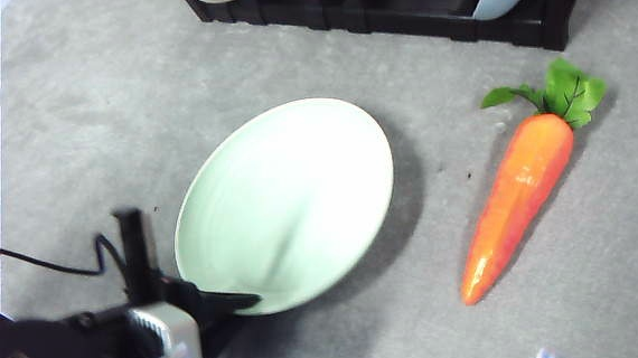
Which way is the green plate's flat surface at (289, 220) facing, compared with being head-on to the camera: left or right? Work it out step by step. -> Normal (right, down, forward): [-0.41, -0.49, -0.77]
Result: Left
